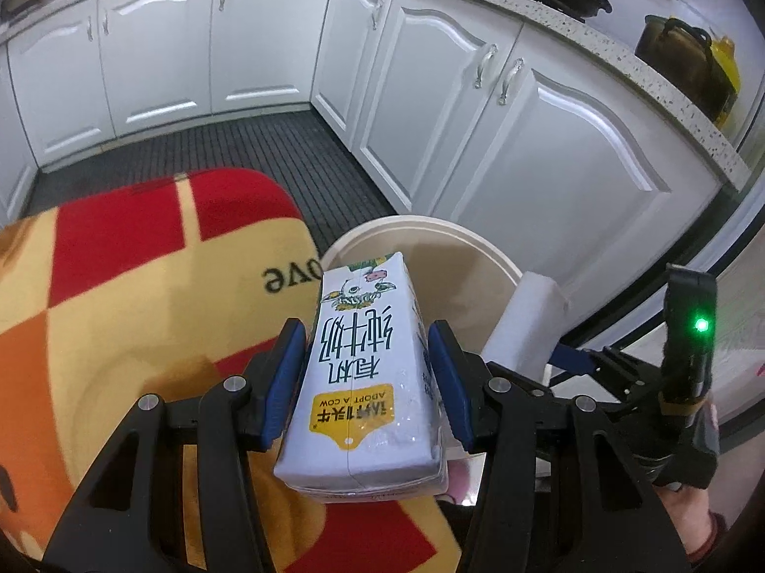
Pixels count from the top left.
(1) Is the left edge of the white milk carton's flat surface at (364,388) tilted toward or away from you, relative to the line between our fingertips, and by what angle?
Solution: Away by 14°.
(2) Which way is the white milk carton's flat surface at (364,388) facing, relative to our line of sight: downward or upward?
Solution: Up.
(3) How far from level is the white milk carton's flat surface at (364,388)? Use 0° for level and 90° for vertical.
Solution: 35°.
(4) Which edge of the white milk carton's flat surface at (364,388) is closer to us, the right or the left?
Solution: Right.
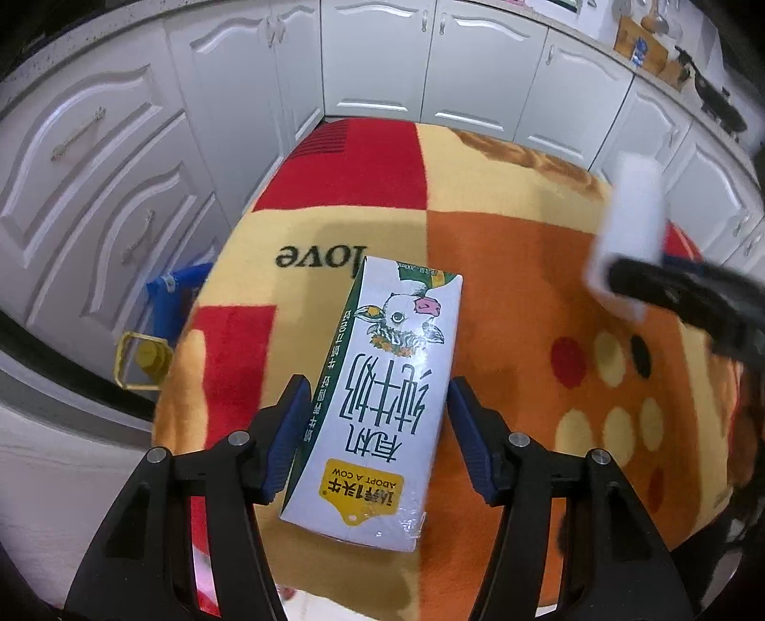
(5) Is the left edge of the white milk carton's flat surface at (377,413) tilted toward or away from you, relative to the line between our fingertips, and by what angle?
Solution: Toward by 2°.
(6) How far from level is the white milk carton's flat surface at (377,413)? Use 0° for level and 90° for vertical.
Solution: 1°.
